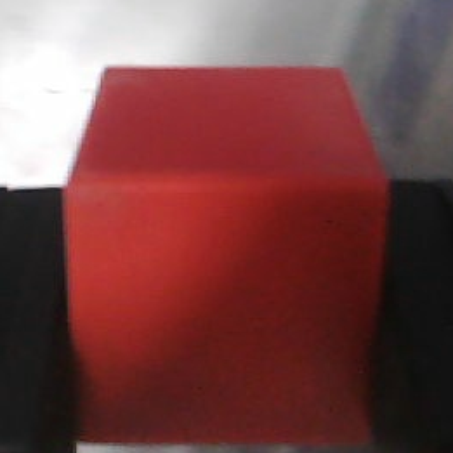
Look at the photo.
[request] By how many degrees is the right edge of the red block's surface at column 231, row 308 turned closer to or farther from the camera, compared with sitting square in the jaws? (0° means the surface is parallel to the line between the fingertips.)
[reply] Farther from the camera by 2°.
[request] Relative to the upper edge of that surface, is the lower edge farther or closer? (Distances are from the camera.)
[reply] Farther.
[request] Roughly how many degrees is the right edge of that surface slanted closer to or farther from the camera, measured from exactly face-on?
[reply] Farther from the camera by 5°.
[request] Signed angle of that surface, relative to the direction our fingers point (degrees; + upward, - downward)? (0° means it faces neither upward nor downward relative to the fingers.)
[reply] 6
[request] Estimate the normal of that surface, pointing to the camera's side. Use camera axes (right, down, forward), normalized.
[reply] (0.06, 0.49, -0.87)
